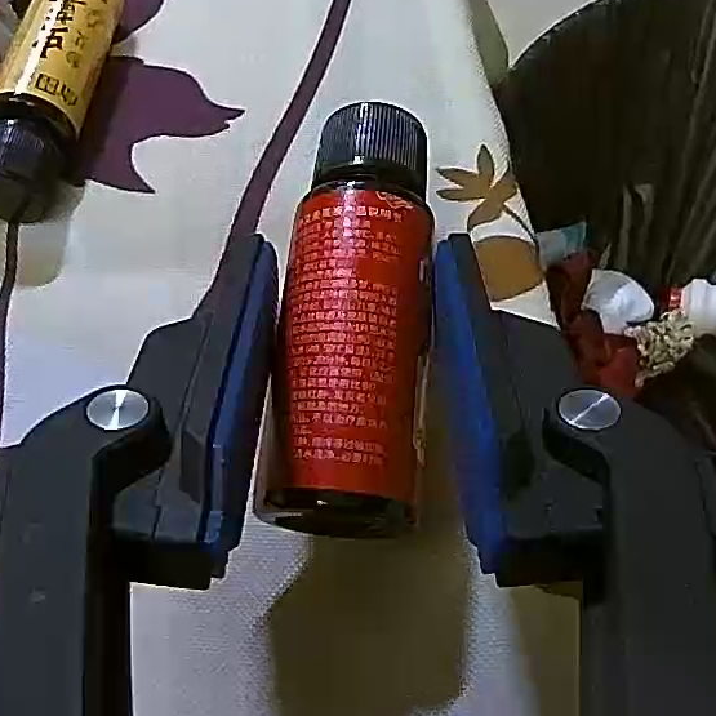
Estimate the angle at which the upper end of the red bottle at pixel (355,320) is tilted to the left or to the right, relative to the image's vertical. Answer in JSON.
{"direction": "right", "degrees": 6}
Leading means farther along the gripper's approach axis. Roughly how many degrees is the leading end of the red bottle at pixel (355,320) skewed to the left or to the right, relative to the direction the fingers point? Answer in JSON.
{"direction": "right", "degrees": 6}
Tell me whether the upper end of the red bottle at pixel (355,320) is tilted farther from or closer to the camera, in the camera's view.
Farther
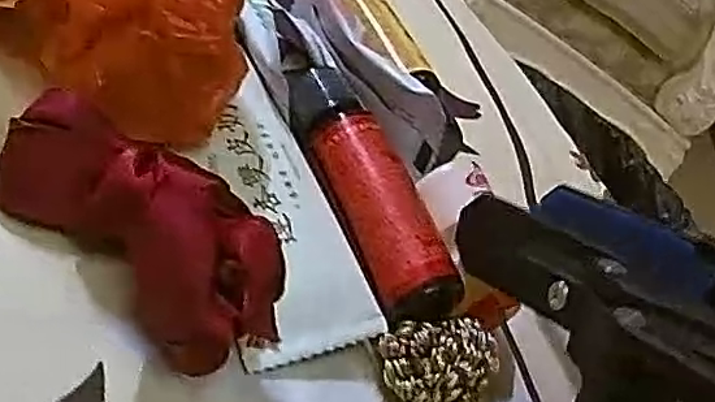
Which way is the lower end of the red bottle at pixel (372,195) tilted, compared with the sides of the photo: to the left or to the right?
Right
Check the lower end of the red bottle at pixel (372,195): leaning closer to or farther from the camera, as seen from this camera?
Closer
